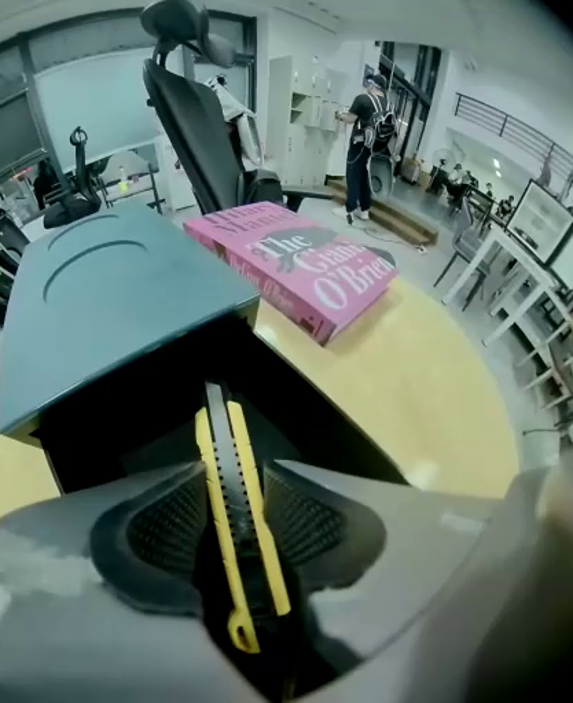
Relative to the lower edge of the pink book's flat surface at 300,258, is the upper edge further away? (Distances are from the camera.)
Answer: yes
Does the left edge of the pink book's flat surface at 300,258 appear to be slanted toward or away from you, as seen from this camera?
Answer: toward me
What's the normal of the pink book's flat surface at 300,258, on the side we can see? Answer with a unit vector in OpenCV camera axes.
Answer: [0.24, -0.55, -0.80]
